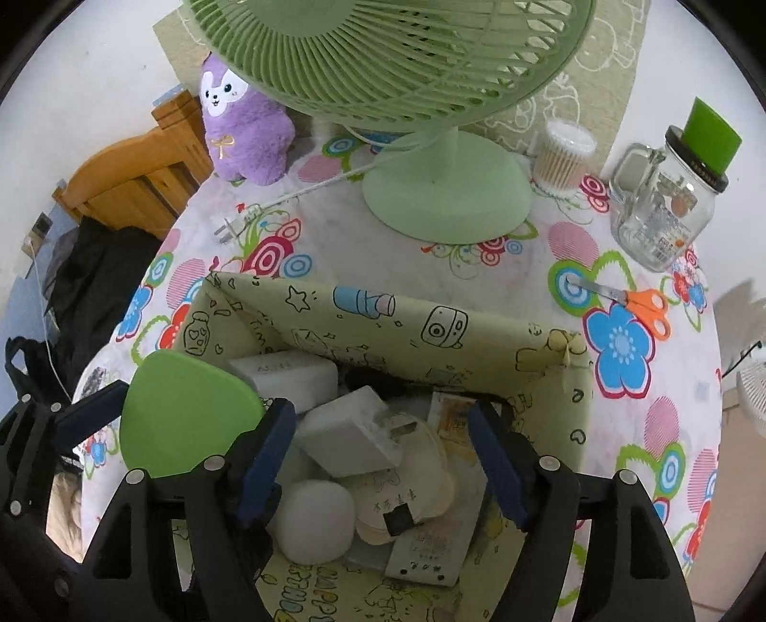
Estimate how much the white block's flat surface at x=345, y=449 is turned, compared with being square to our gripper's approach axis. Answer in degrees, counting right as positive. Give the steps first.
Normal (right, down, forward): [-0.19, 0.30, -0.93]
Fingers: [-0.01, -0.20, 0.98]
Result: -12
